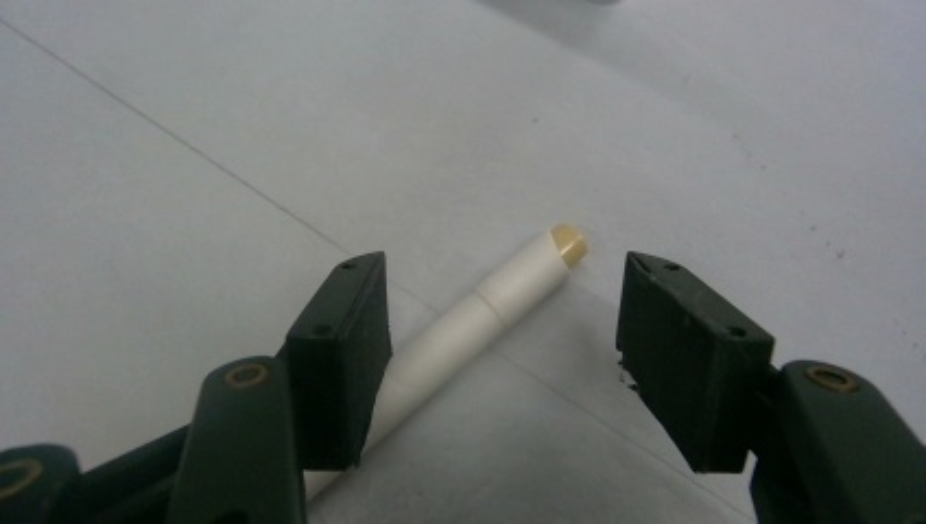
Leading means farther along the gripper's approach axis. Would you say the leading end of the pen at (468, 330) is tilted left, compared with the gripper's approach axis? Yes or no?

no

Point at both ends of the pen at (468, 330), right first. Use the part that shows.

(578, 231) and (351, 434)

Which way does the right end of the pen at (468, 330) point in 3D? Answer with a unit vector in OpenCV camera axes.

x=0.75, y=-0.65, z=0.15

